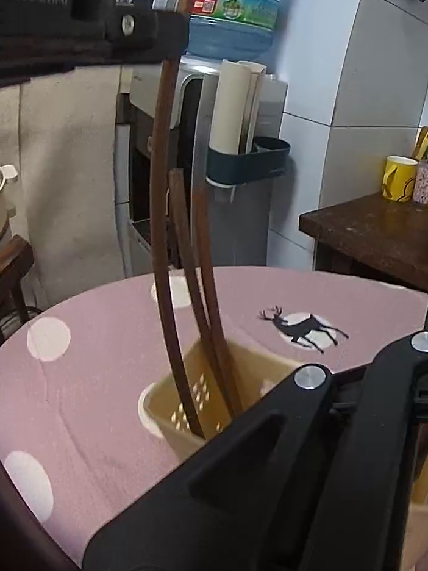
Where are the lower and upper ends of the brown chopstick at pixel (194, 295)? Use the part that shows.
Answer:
(235, 417) and (176, 168)
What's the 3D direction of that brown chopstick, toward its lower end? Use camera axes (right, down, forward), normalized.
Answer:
x=0.18, y=0.95, z=0.26
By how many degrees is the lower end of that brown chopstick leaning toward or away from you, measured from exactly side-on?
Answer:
18 deg away
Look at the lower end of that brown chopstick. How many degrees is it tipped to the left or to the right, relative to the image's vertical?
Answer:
13 deg right
